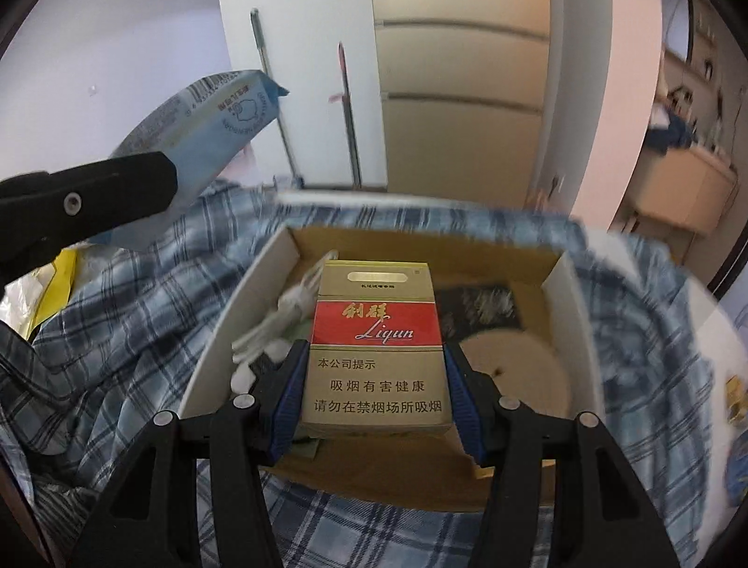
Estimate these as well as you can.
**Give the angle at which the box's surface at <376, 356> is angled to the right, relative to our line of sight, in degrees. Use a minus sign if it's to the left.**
2

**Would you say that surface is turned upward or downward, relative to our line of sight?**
upward

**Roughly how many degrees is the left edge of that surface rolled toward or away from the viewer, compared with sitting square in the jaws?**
1° toward the viewer

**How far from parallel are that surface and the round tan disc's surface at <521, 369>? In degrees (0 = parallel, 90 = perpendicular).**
10°

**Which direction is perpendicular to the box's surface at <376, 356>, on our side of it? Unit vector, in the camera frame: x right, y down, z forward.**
x=0.02, y=-0.66, z=-0.75

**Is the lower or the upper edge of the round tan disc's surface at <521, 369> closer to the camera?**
the lower edge

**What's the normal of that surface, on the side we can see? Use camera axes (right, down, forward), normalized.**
x=-0.16, y=-0.64, z=-0.75

